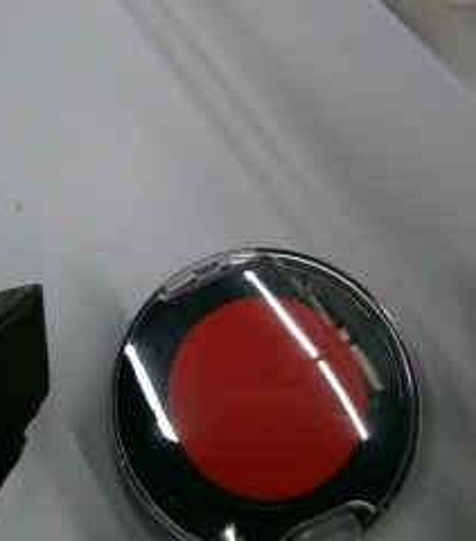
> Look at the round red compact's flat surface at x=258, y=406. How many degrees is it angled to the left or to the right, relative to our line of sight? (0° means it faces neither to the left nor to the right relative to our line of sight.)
3 degrees right.
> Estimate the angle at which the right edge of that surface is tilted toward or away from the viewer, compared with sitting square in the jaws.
3 degrees toward.
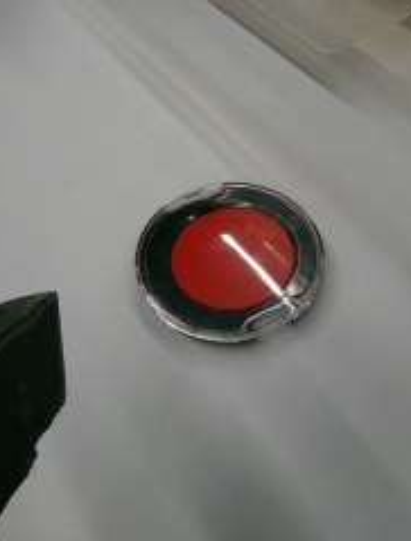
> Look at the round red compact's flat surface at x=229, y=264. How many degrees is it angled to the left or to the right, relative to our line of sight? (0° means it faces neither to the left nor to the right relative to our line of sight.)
2 degrees left.
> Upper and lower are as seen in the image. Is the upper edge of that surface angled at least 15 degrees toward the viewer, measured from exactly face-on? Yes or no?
No.
